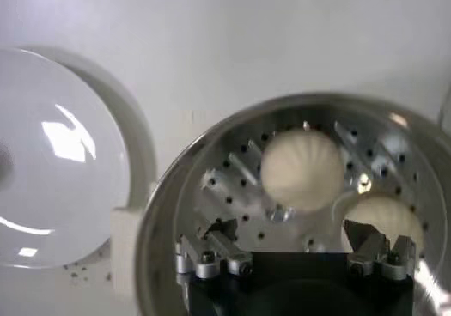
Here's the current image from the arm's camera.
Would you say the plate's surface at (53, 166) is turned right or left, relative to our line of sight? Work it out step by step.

Normal (right, down, forward): x=-0.20, y=0.18, z=-0.96
Result: left

